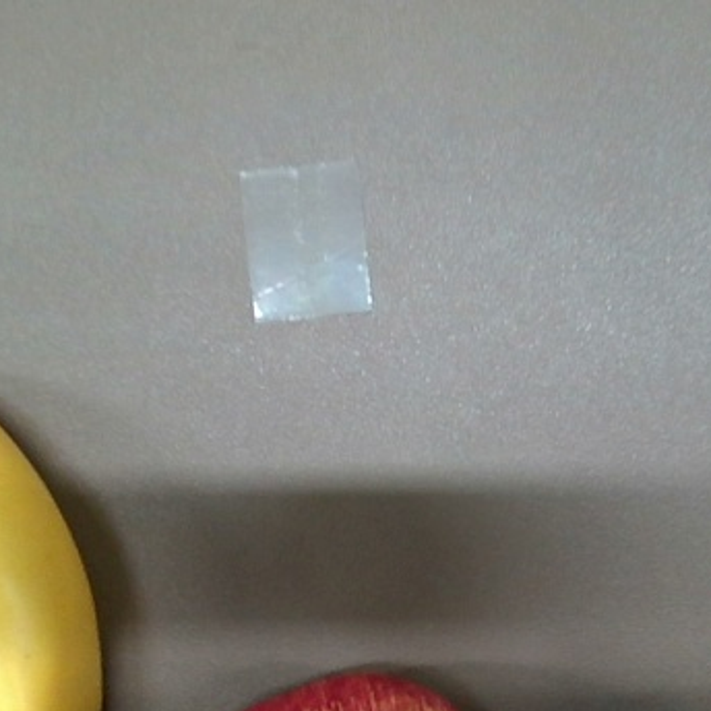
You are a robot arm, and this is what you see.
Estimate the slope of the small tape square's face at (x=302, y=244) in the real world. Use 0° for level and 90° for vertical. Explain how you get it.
Normal (right, down, forward): (-0.06, -0.08, -0.99)
Up: (-0.06, -0.08, -1.00)
Result: 0 deg
